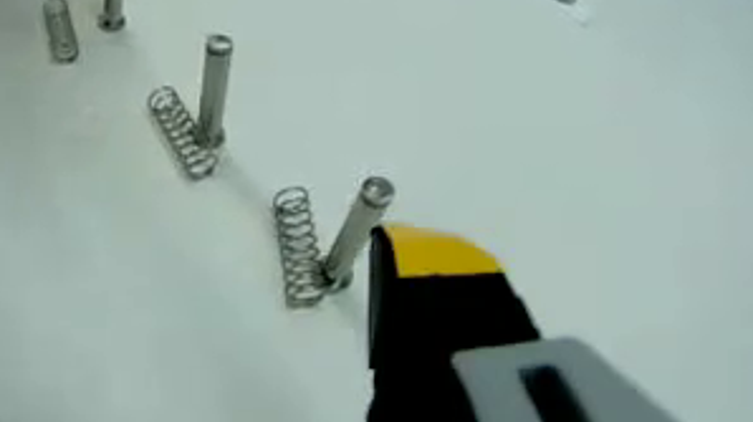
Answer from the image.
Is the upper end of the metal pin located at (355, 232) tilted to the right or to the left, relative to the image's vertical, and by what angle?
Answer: 27° right
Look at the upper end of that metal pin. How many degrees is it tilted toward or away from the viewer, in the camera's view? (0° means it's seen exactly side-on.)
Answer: 53° toward
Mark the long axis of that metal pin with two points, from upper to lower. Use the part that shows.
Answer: (381, 177) and (326, 286)
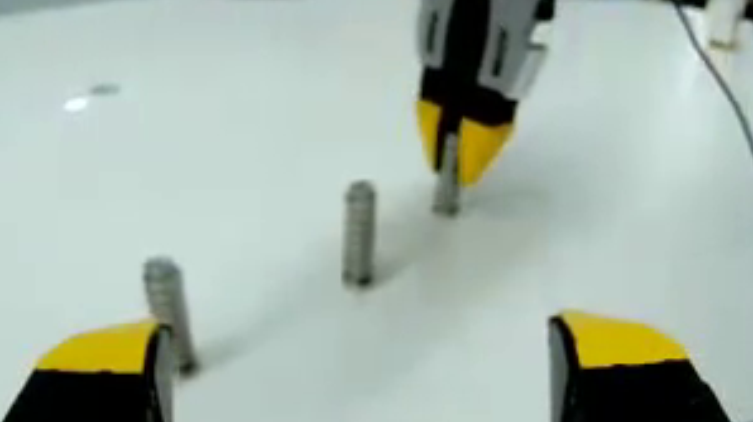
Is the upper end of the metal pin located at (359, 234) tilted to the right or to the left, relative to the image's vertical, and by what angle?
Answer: 2° right
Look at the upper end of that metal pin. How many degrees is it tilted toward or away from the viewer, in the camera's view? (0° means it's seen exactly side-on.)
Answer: 33° toward
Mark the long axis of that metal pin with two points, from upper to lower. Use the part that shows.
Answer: (361, 182) and (357, 286)
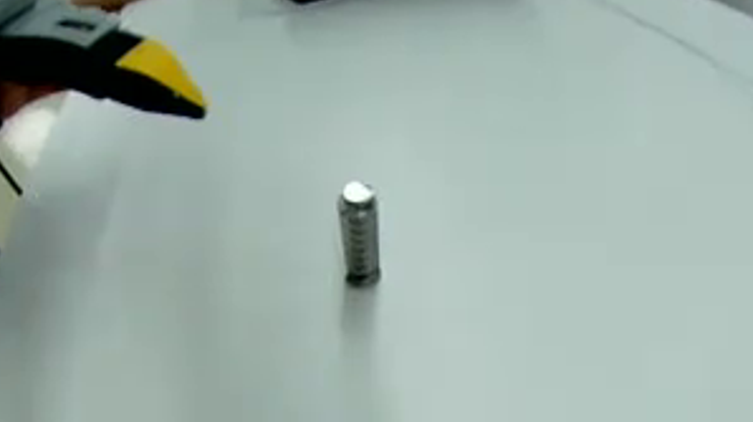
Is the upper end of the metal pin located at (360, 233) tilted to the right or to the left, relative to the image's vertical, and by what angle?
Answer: 5° left
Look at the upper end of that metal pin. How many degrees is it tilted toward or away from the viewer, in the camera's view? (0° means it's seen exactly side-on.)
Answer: 48° toward
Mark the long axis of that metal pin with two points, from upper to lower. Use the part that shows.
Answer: (355, 182) and (364, 284)
